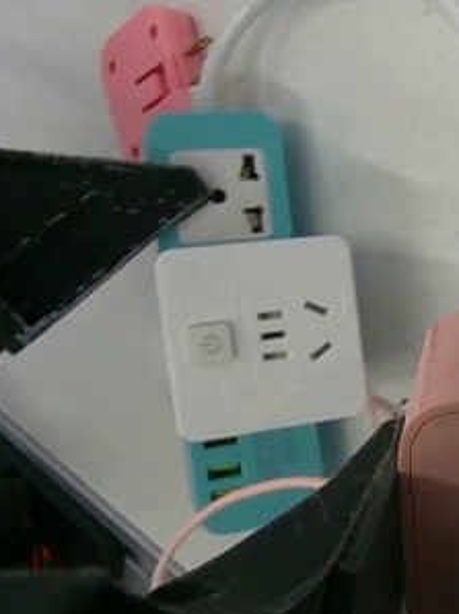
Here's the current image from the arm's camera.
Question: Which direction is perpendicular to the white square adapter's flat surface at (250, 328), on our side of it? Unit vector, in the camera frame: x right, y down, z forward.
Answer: [-0.05, 0.01, -1.00]

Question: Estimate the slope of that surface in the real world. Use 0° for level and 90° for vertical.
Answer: 51°

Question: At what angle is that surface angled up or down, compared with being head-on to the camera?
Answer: 2° down

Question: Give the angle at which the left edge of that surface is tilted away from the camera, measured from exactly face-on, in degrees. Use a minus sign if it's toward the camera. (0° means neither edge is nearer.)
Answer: 2

